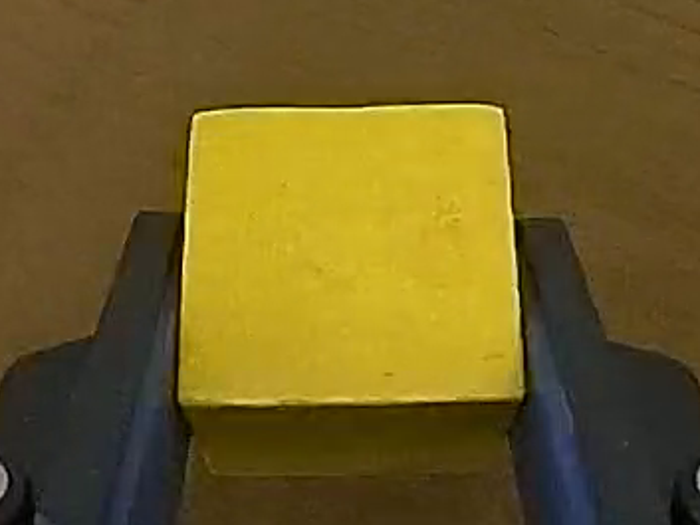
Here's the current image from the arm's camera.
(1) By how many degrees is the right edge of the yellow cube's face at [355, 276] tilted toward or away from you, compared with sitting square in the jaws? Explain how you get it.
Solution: Normal (right, down, forward): [-0.07, -0.45, -0.89]
Line between the fingertips: [1.00, 0.00, 0.01]
Result: 5° toward
